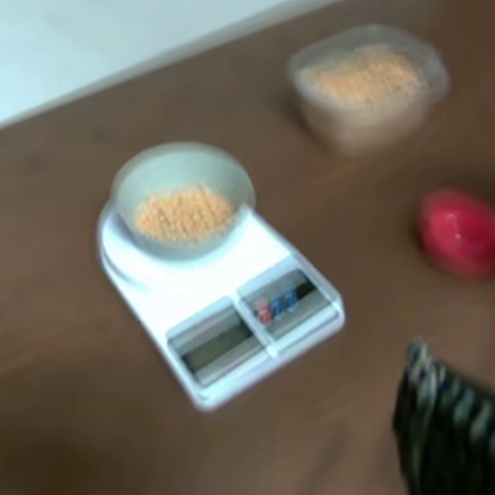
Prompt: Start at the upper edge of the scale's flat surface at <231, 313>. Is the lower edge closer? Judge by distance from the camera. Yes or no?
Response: Yes.

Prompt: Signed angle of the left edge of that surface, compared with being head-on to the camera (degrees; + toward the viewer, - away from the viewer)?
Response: 9

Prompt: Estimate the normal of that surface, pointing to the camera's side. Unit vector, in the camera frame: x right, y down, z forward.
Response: (0.16, -0.57, -0.81)

